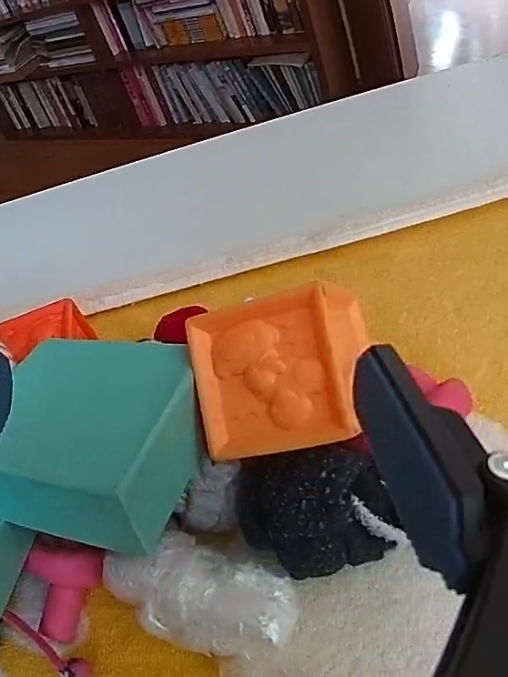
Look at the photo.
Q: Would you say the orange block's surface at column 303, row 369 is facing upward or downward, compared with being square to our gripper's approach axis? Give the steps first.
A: Normal (right, down, forward): x=-0.39, y=-0.04, z=-0.92
Fingers: x=-0.12, y=-0.47, z=0.87
Result: up
